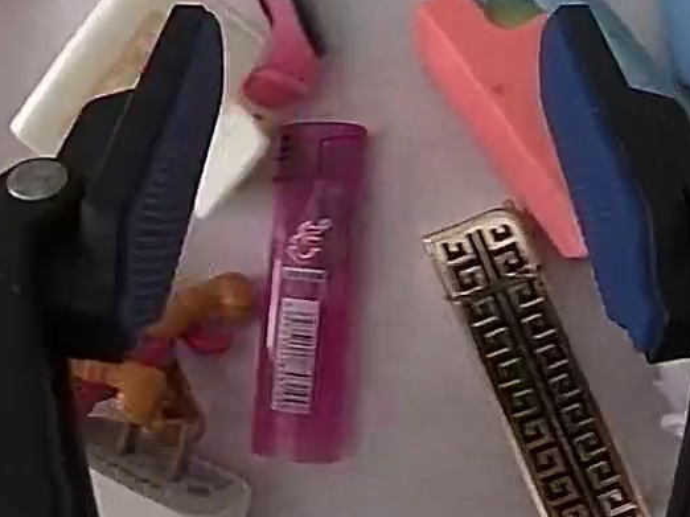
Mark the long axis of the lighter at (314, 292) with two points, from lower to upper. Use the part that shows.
(299, 463) and (330, 119)
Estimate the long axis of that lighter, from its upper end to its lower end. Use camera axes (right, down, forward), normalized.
x=-0.08, y=1.00, z=-0.05
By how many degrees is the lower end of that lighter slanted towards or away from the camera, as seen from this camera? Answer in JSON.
{"direction": "none", "degrees": 0}
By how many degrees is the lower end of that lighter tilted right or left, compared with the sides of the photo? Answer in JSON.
{"direction": "left", "degrees": 5}
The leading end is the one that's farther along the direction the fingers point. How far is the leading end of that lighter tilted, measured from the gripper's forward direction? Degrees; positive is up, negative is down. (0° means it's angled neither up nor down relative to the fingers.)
41
